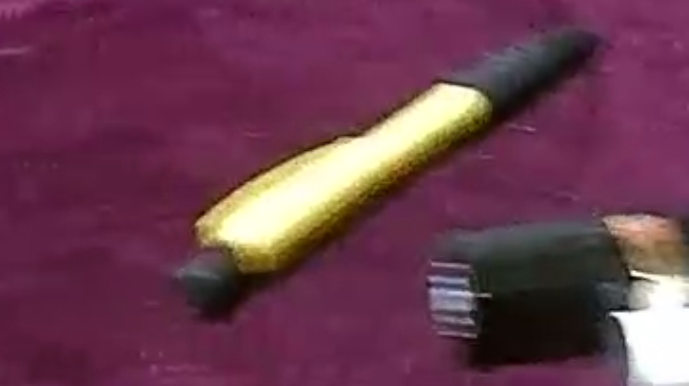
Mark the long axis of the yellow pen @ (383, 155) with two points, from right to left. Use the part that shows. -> (593, 33) and (179, 288)
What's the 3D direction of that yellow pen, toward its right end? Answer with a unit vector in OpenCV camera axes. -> [0.67, -0.43, 0.60]
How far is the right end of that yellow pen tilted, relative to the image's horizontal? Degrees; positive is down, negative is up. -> -32
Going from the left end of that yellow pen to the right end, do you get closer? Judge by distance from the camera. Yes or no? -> No.
